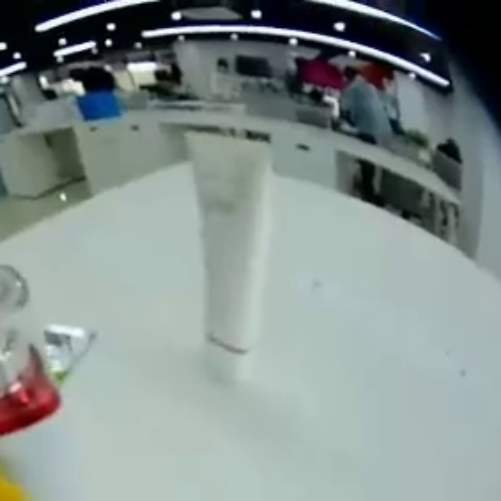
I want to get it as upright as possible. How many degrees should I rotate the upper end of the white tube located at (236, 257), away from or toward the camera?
turn it 3° toward the camera
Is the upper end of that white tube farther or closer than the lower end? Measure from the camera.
closer
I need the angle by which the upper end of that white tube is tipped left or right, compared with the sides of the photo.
0°
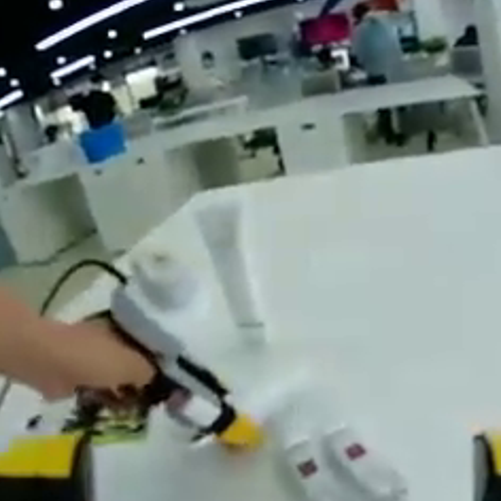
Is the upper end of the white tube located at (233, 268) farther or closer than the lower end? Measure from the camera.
closer
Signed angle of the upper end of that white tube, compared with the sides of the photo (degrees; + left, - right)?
15
